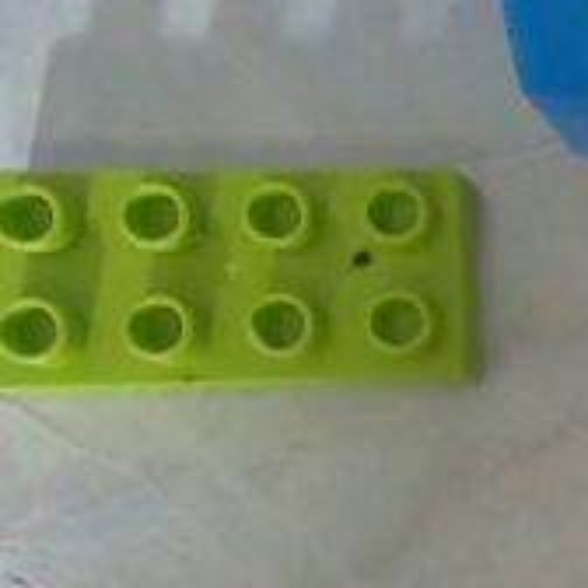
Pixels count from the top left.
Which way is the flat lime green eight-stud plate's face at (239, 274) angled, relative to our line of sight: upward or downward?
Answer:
up
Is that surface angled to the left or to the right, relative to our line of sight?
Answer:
left
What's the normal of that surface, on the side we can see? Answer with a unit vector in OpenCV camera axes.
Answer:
(-0.33, -0.17, -0.93)
